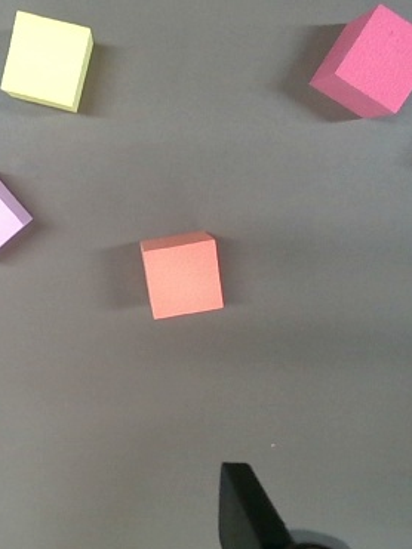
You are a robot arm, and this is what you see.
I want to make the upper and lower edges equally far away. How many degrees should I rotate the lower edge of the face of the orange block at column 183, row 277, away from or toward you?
turn it toward me by 11 degrees
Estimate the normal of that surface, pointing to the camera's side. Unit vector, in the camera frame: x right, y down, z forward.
(0.16, 0.19, -0.97)
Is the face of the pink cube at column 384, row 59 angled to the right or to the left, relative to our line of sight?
right
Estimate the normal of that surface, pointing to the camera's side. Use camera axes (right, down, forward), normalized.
(0.15, 0.20, -0.97)
